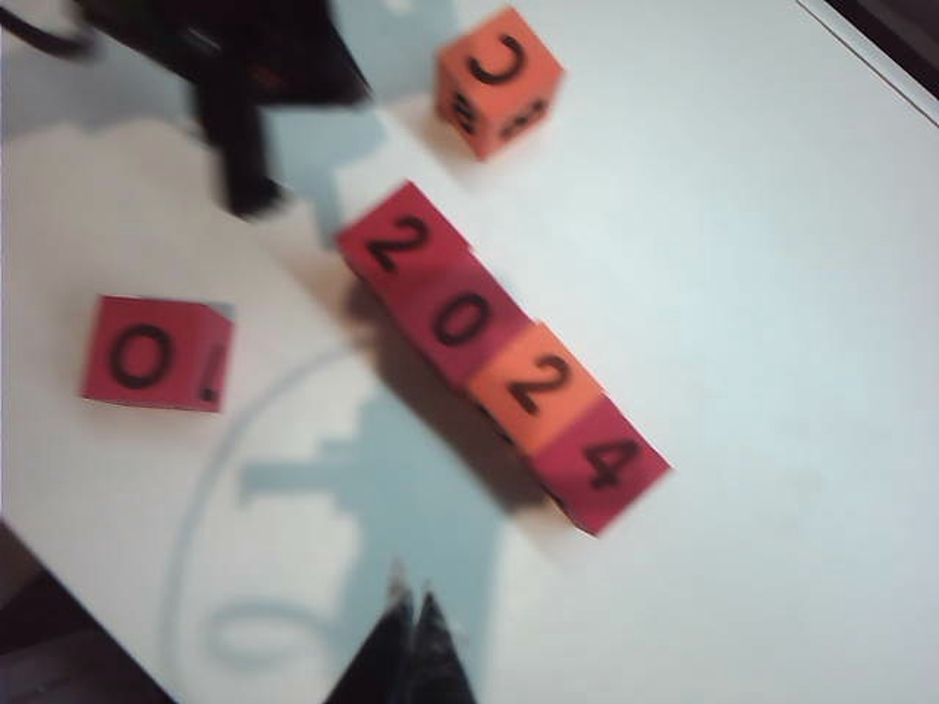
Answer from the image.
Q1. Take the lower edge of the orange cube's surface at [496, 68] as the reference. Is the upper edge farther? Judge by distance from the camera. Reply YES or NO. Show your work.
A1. Normal (right, down, forward): [0.04, -0.14, -0.99]
Result: YES

